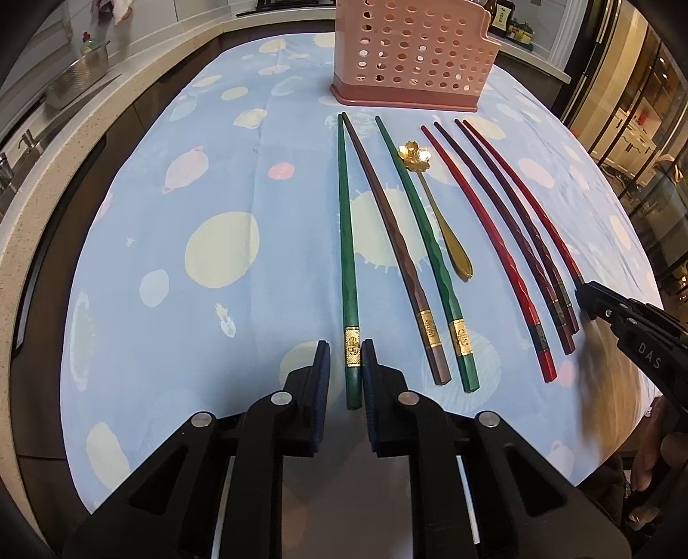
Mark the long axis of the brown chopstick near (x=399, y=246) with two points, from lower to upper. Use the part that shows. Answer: (x=443, y=384) and (x=343, y=113)
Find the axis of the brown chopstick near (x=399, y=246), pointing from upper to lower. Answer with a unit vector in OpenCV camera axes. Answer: [0.22, 0.89, -0.40]
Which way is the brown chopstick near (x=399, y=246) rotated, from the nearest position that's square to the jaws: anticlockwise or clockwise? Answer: anticlockwise
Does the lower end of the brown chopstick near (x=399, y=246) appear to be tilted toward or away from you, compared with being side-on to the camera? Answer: toward
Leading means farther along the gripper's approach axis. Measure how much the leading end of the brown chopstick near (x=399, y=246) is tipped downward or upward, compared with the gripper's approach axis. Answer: 50° up
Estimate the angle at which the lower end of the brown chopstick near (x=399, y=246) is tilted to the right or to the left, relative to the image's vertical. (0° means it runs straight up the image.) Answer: 20° right
